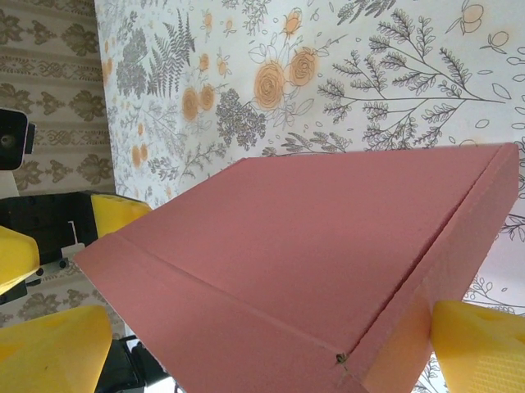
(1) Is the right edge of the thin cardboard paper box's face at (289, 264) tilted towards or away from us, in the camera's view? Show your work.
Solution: Normal (right, down, forward): [-0.31, -0.88, -0.35]
Result: towards us
